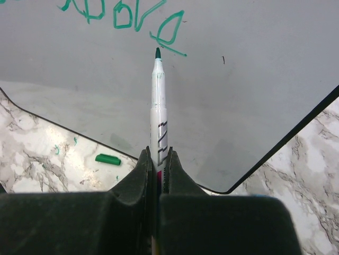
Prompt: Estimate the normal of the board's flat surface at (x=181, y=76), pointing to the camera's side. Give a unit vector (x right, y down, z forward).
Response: (-0.37, 0.75, -0.55)

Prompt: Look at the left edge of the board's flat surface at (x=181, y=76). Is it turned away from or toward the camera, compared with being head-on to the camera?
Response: away from the camera

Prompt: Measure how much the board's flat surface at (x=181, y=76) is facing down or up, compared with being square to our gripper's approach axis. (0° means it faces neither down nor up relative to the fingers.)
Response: 4° down

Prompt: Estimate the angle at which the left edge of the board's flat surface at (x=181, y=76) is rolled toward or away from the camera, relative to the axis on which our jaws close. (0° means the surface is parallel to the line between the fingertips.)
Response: 22° away from the camera

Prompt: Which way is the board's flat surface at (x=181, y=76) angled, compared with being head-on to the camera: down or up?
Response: down

